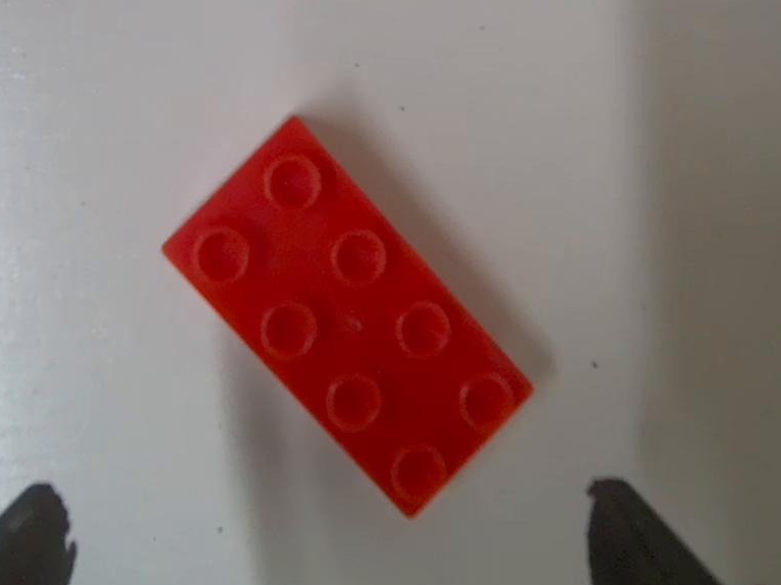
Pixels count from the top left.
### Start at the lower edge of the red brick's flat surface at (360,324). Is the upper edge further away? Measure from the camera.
No

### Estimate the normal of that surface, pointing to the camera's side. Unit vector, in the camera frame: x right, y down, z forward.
x=0.23, y=0.19, z=-0.96

